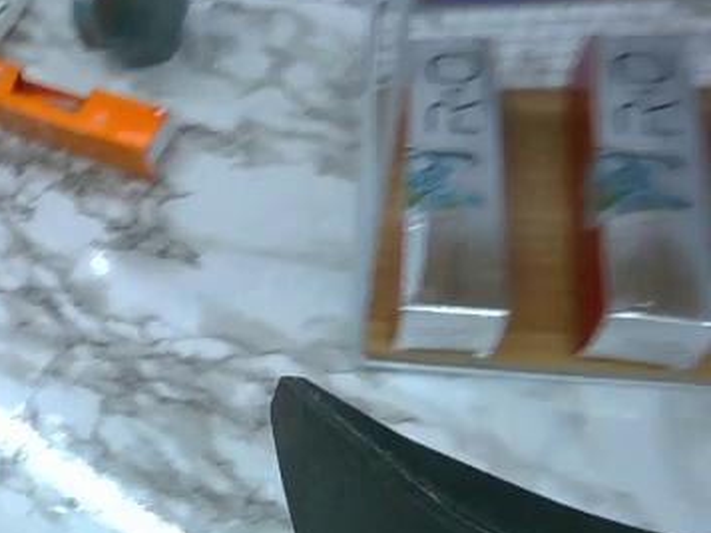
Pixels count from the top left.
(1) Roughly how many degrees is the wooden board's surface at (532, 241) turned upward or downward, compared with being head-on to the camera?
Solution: up by 34°
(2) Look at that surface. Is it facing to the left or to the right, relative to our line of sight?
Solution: right
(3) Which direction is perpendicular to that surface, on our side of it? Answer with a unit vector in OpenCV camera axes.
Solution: x=0.07, y=-0.52, z=-0.85
